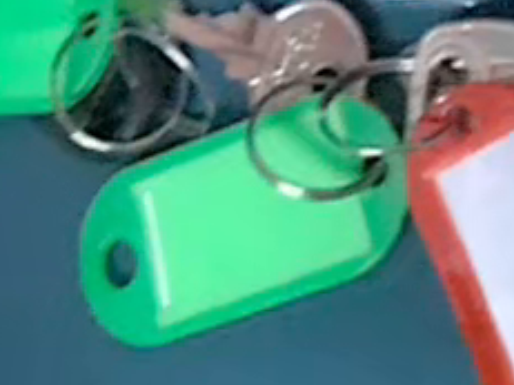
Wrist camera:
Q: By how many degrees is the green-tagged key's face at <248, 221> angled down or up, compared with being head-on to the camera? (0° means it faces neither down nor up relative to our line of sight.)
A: 0 degrees.
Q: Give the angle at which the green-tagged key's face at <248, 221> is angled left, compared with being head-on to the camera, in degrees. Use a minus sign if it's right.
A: 22
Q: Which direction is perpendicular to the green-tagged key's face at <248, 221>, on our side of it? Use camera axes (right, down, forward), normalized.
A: (-0.38, -0.02, -0.93)
